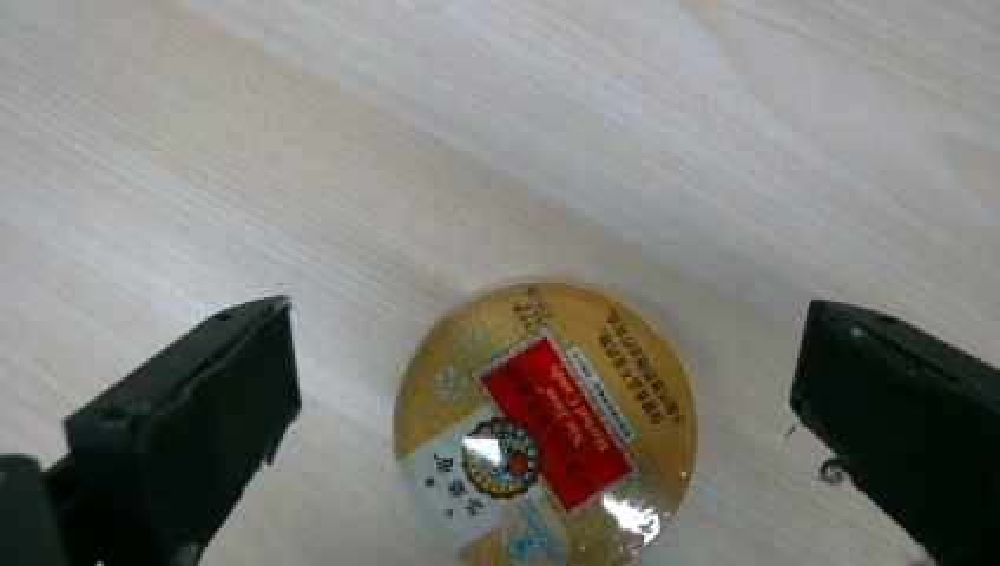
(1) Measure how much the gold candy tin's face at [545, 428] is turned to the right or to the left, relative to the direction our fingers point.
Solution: left by 2 deg
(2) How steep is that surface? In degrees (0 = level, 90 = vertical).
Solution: 0 deg
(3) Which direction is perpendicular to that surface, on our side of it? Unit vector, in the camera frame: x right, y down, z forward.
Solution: x=-0.02, y=-0.05, z=-1.00
